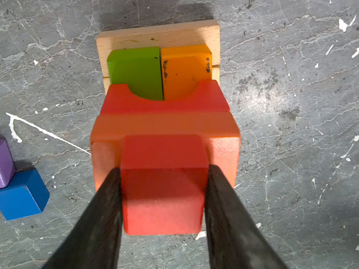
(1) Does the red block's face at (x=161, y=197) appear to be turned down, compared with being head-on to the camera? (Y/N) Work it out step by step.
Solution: Normal (right, down, forward): x=0.08, y=0.61, z=-0.79
Result: Y
